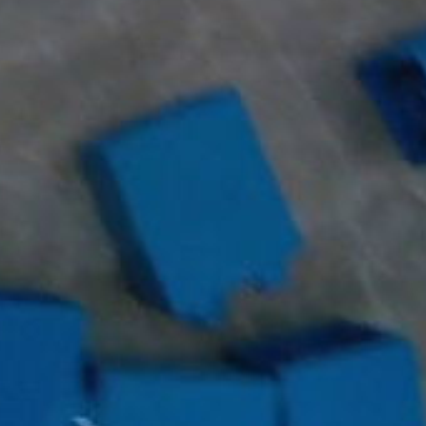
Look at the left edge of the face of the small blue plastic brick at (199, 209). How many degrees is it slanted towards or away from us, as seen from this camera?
19° towards
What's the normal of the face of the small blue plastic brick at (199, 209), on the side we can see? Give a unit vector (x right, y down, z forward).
(0.33, 0.01, -0.94)
